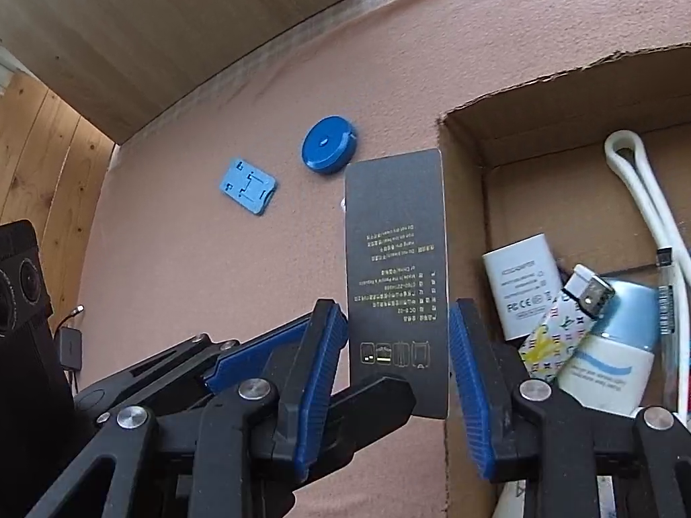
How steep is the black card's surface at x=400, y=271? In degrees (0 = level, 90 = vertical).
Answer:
12 degrees.
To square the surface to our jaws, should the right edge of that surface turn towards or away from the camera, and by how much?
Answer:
Turn it 27 degrees away from the camera.
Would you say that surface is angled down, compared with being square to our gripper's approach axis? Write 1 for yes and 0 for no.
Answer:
0
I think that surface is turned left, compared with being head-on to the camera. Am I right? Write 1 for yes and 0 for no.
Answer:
1
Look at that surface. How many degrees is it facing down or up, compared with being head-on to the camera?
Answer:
2 degrees up.
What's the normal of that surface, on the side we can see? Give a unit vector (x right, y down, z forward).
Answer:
(-0.55, -0.06, -0.84)
